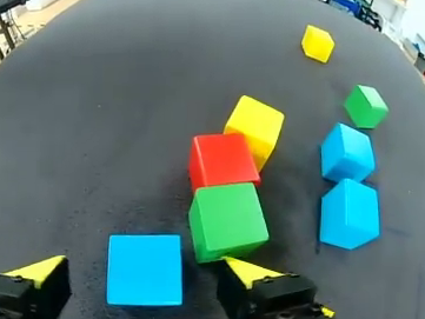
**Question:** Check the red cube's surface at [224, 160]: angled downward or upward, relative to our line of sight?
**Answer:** up

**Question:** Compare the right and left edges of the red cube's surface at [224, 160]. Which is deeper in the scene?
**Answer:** right

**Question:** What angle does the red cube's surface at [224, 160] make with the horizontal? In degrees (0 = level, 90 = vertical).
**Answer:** 1 deg

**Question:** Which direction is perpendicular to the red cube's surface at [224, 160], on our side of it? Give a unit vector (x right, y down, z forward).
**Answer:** (0.17, -0.53, -0.83)

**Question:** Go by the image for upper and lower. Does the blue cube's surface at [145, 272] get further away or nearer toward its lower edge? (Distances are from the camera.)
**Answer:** nearer

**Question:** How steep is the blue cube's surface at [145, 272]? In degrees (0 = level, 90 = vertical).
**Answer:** 2 deg

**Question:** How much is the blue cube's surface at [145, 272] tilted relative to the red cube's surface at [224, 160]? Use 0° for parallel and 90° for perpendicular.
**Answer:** 2 deg

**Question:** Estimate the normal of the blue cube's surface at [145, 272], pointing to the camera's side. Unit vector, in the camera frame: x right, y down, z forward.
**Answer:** (0.16, -0.57, -0.81)

